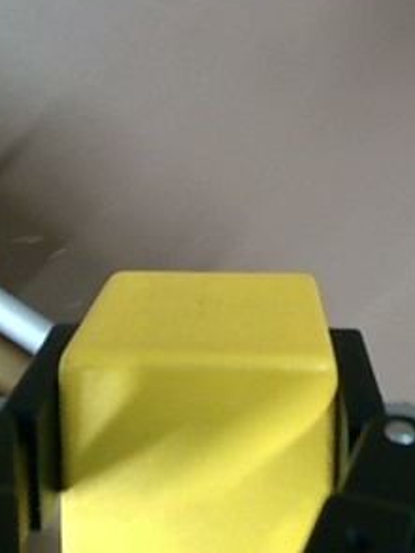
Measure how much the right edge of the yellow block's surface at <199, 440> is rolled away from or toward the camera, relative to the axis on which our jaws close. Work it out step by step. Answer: Normal (right, down, forward): (-0.06, 0.36, -0.93)
Line between the fingertips: (1.00, -0.01, -0.06)
Result: 0°
